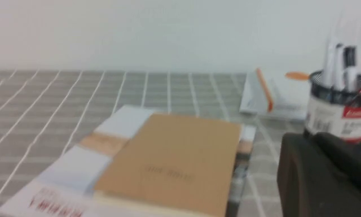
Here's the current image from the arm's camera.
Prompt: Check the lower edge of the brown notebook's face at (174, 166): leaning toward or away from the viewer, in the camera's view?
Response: Toward

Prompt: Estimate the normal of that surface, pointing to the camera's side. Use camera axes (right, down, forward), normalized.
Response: [0.02, -0.90, -0.44]

